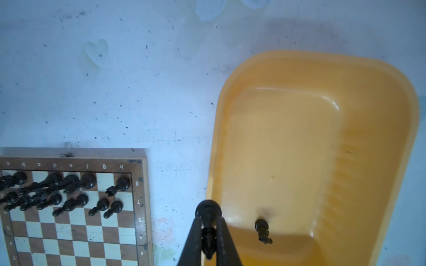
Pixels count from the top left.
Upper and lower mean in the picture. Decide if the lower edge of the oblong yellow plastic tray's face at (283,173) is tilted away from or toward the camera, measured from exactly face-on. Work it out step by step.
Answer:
Normal (right, down, forward): x=-0.07, y=0.10, z=-0.99
Result: away from the camera
